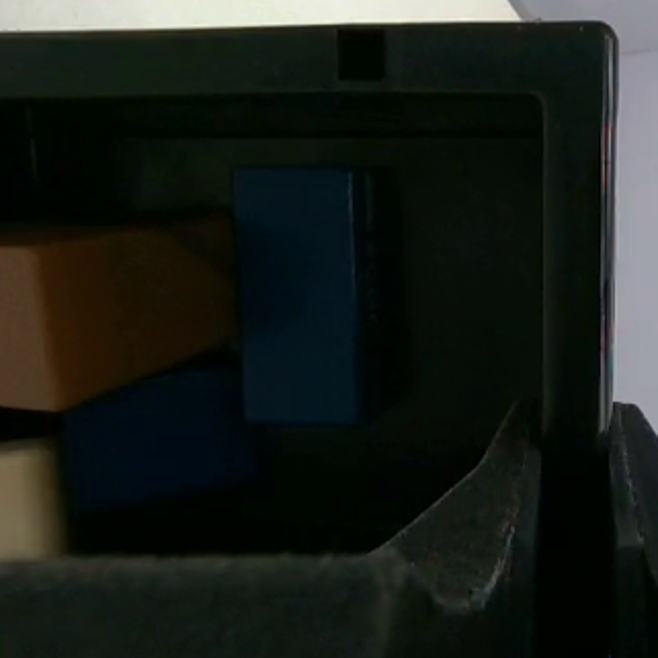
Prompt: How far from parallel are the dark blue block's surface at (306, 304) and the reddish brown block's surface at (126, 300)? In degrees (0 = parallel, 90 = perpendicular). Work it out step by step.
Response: Normal (right, down, forward): (-0.38, 0.13, -0.91)
Other normal: (0.84, 0.02, -0.54)
Result: 80 degrees

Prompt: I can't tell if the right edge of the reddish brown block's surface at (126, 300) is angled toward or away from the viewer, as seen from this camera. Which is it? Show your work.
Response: Normal (right, down, forward): (0.84, 0.02, -0.54)
Result: Away from the viewer

